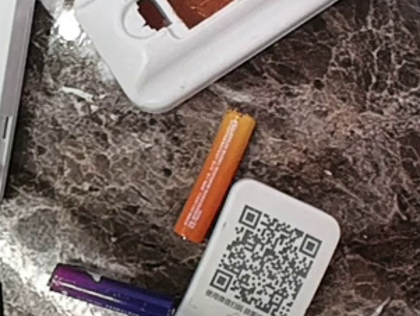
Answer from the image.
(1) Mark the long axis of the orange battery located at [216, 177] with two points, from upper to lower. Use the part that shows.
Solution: [244, 113] and [186, 239]
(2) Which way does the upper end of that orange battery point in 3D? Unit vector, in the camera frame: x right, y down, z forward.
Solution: x=0.43, y=-0.90, z=0.03
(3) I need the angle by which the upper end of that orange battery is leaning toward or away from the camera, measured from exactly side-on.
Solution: 0 degrees
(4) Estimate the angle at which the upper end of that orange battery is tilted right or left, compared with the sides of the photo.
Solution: right by 25 degrees
